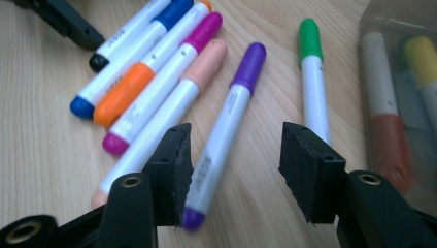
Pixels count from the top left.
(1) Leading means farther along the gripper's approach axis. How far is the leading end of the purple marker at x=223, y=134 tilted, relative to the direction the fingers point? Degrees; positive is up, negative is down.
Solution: 44
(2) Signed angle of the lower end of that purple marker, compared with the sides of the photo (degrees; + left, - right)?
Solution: 21
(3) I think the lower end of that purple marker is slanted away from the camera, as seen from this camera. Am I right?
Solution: no
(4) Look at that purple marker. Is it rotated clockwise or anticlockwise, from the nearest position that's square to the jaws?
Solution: clockwise
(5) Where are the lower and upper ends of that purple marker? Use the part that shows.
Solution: x=186, y=229 and x=258, y=43
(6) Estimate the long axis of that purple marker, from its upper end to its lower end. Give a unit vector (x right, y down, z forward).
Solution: [-0.34, 0.83, -0.45]
